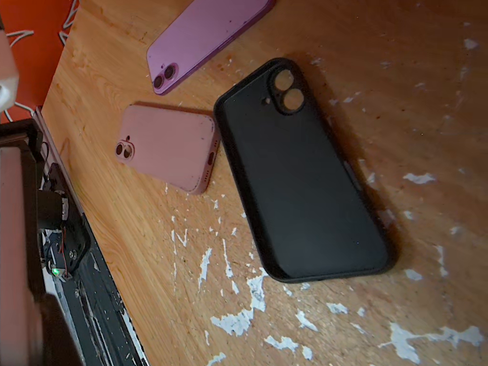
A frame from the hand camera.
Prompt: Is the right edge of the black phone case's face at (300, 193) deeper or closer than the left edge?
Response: Closer.

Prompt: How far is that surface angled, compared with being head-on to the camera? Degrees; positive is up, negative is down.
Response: 5

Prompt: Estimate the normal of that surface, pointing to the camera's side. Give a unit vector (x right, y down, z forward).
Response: (-0.63, -0.10, -0.77)

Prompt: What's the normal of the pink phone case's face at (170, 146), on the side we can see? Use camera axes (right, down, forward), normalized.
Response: (-0.60, -0.11, -0.79)

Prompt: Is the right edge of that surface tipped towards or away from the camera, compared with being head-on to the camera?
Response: Towards.

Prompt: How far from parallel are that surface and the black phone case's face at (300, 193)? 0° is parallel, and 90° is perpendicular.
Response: 2°.

